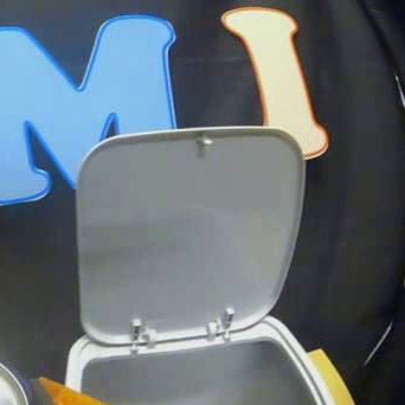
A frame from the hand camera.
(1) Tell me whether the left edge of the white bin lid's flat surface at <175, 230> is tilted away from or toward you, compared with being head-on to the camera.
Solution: Toward.
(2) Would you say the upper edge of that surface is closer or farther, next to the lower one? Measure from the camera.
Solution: Closer.
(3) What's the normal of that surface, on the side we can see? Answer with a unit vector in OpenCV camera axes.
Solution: (0.37, 0.31, -0.88)
